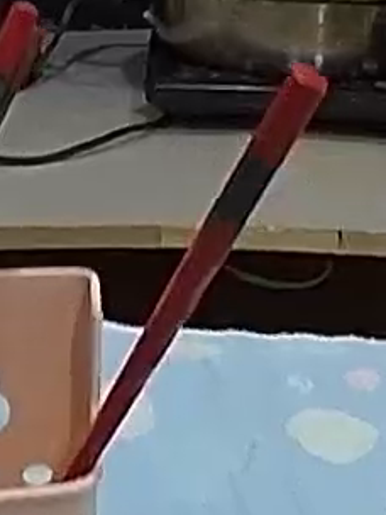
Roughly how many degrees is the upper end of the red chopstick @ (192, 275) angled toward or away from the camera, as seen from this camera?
38 degrees toward
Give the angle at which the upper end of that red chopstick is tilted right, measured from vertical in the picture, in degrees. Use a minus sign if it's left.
30
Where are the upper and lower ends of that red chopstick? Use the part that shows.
(314, 69) and (70, 483)
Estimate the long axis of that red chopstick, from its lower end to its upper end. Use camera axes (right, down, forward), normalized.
(0.41, -0.71, -0.57)
